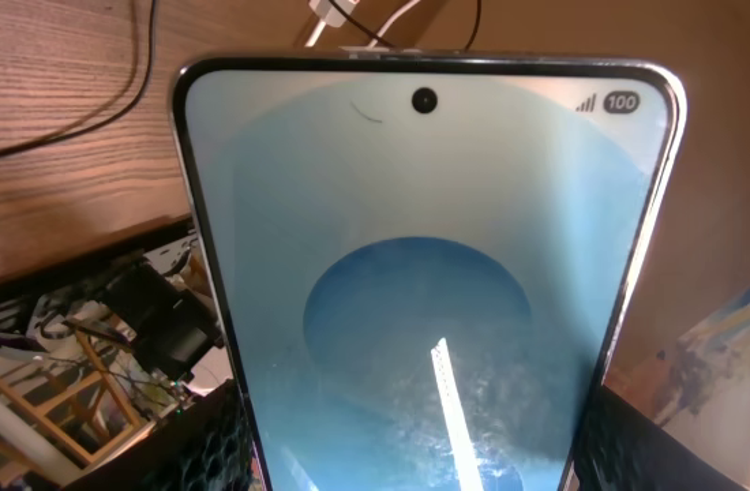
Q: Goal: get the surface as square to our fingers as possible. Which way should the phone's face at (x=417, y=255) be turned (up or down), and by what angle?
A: Turn it 2 degrees up
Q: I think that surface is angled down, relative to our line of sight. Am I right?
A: Yes
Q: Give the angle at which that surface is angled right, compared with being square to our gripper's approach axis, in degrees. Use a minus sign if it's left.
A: 0
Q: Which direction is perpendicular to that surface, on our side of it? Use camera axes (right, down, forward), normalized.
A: (-0.09, 0.46, -0.88)
